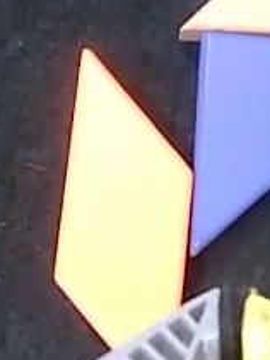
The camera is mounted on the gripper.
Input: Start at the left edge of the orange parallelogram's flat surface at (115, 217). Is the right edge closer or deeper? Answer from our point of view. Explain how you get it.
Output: Normal (right, down, forward): [-0.25, -0.07, -0.97]
Result: closer
